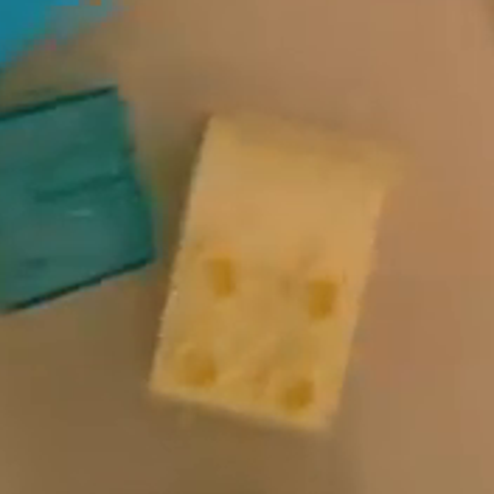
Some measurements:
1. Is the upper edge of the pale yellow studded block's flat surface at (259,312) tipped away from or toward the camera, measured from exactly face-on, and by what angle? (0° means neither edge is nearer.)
Toward the camera by 13°
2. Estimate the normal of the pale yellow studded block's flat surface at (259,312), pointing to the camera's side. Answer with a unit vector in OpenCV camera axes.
x=-0.03, y=0.17, z=-0.99
